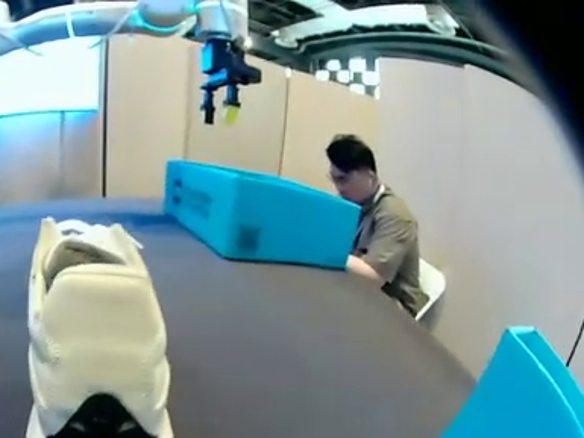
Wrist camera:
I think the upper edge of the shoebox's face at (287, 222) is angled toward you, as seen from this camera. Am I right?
yes
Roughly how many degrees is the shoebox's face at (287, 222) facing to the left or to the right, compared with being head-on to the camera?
right by 37°
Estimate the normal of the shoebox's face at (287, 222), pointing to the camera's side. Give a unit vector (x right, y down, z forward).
x=0.59, y=0.27, z=-0.76
